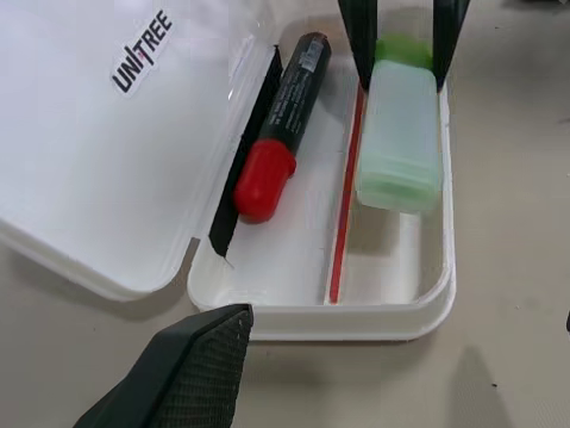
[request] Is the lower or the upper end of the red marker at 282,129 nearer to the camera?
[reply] The lower end.
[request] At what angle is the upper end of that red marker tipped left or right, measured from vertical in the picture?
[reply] 21° right.
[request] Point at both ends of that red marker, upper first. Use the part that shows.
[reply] 320,33 and 247,219
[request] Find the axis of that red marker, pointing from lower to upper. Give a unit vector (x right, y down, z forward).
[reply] x=0.25, y=-0.74, z=0.63
